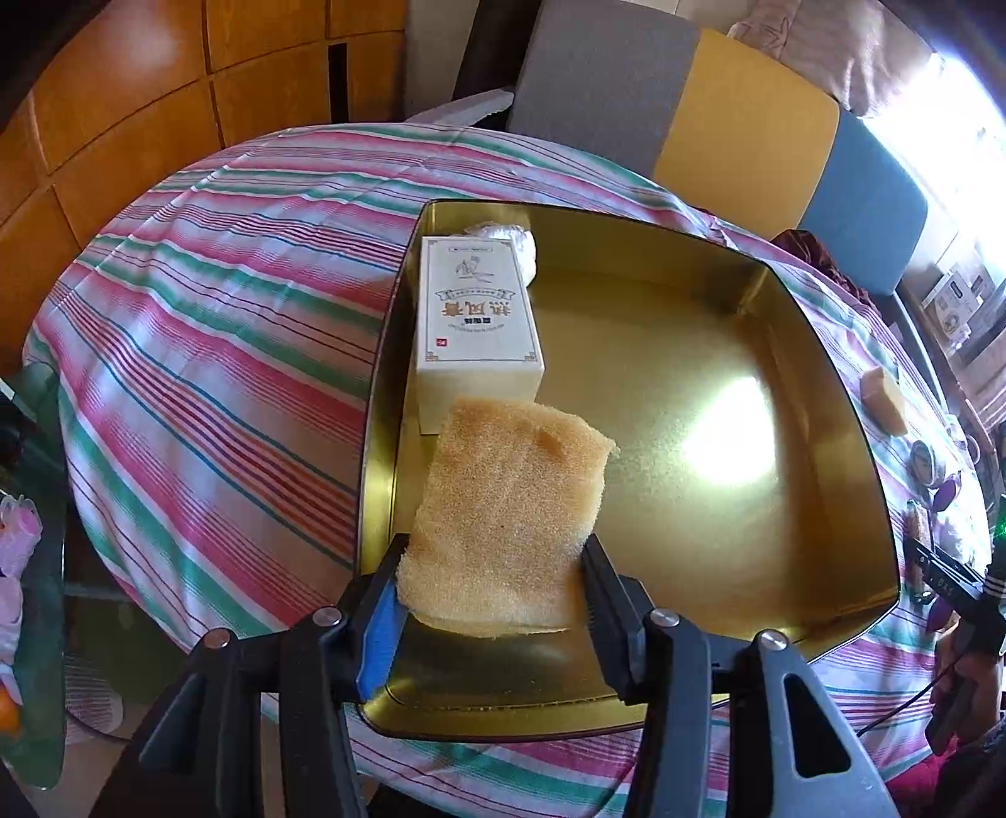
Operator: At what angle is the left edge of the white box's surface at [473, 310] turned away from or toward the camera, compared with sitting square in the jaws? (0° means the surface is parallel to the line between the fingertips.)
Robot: 5 degrees toward the camera.
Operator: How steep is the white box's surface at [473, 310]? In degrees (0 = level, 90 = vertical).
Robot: 1 degree.
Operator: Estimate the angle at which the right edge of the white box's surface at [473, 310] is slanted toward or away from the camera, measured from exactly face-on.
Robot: 5 degrees away from the camera.
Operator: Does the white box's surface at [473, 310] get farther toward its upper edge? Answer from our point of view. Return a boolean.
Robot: True
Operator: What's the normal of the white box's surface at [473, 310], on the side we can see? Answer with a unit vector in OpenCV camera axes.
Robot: x=0.13, y=-0.53, z=-0.84
